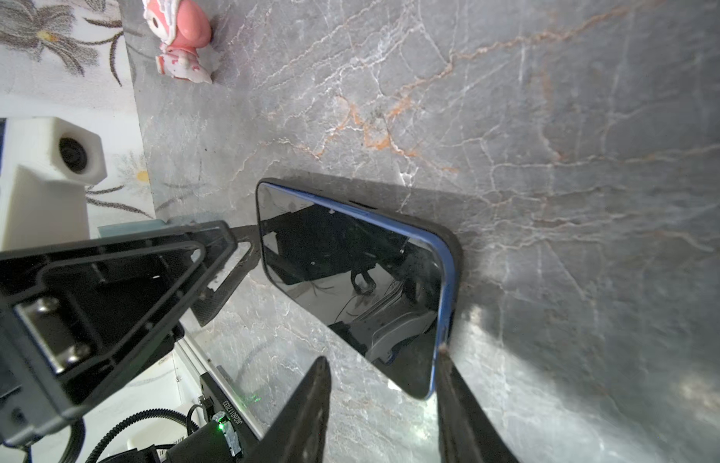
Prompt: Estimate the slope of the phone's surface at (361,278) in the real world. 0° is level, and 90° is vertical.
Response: 3°

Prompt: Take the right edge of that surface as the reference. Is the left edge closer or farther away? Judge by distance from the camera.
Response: Farther away

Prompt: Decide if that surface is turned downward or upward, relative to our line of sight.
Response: Downward

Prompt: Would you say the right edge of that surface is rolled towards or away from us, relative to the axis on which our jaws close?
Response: Towards us

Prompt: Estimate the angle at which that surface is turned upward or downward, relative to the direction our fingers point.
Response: Upward by 10°

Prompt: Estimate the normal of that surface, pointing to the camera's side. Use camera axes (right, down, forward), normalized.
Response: (-0.69, 0.25, -0.68)

